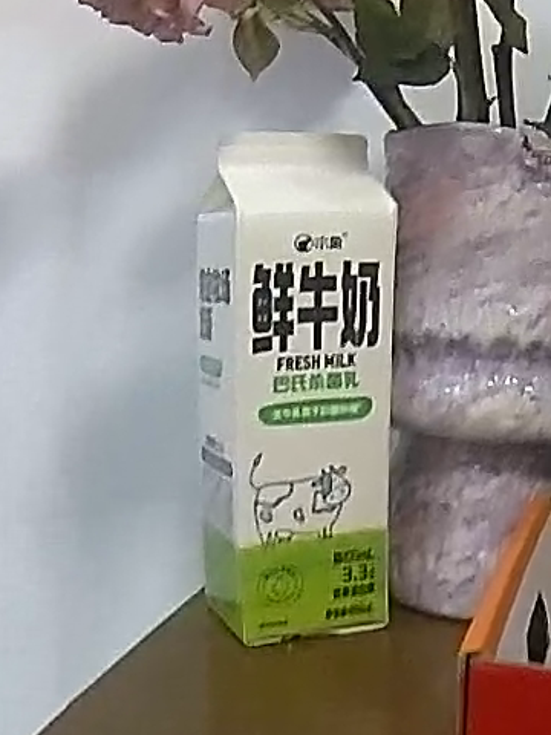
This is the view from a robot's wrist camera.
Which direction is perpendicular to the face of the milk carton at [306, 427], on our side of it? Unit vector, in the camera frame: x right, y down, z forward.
x=0.29, y=0.10, z=-0.95
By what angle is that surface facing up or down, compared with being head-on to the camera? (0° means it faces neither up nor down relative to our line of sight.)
9 degrees down
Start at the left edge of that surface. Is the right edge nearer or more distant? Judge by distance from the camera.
more distant
